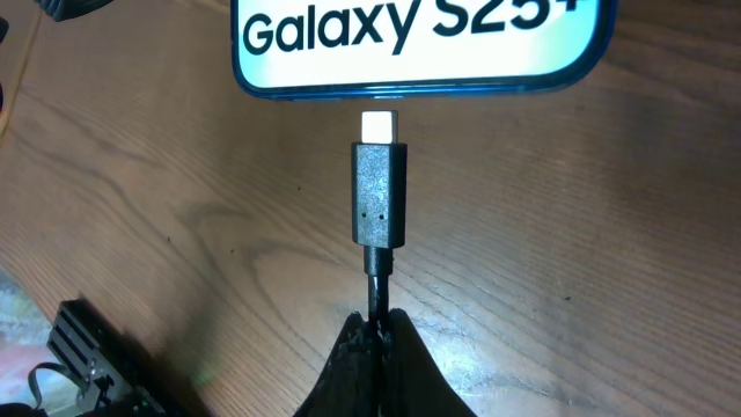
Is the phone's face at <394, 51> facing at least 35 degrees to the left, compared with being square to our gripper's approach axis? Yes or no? no
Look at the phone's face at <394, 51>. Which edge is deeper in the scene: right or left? left
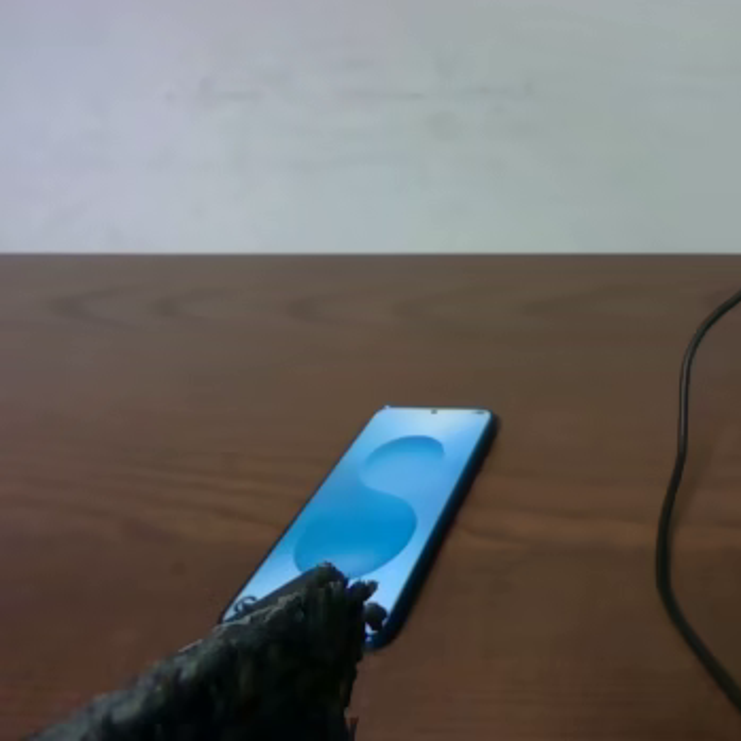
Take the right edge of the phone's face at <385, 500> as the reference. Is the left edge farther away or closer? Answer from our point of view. farther away
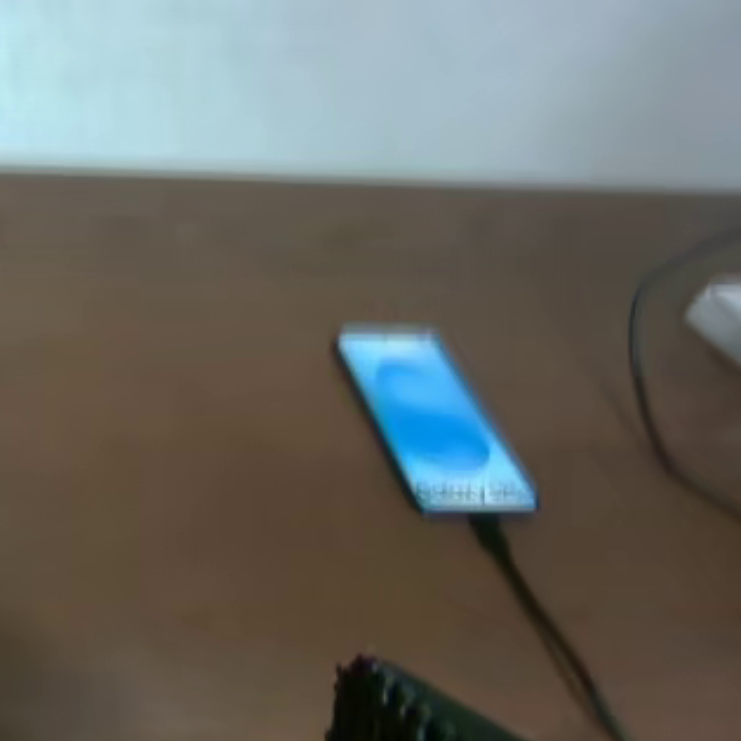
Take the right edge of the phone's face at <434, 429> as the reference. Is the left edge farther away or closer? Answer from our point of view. closer
